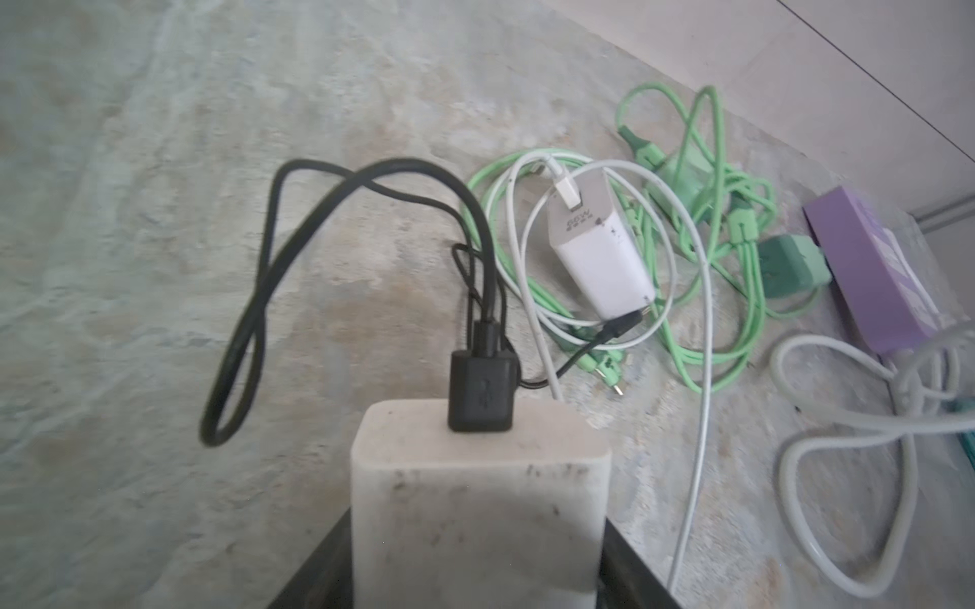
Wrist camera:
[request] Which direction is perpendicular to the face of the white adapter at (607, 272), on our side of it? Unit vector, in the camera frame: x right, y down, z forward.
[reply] x=-0.13, y=0.53, z=-0.83
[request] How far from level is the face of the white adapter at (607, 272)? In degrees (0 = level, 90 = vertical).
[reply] 65°
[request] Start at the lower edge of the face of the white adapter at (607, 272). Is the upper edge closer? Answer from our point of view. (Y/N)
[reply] Y
